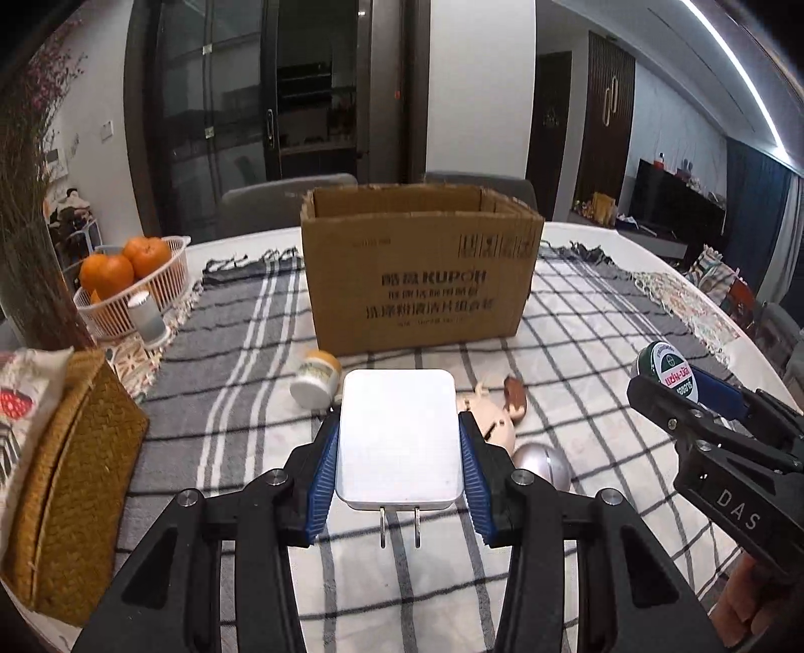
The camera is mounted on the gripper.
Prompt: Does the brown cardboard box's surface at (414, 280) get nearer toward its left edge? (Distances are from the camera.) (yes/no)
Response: yes

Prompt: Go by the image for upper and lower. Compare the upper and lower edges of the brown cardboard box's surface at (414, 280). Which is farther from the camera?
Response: lower

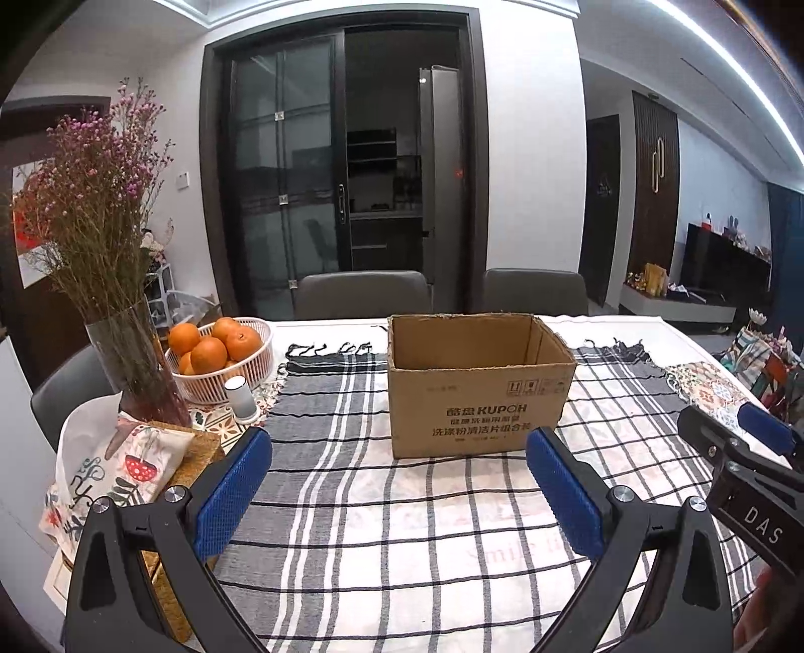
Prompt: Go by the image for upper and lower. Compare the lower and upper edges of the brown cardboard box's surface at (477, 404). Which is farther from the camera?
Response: lower

